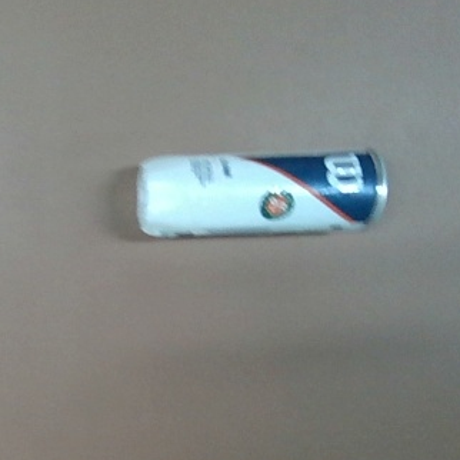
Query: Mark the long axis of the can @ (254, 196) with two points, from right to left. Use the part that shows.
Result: (387, 195) and (137, 197)
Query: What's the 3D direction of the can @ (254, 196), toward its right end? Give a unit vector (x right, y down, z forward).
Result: (0.97, 0.02, 0.25)
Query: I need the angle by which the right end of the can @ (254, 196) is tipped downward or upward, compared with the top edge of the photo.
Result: 0 deg
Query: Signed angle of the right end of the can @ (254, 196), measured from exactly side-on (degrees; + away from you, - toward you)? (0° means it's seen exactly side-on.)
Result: 17
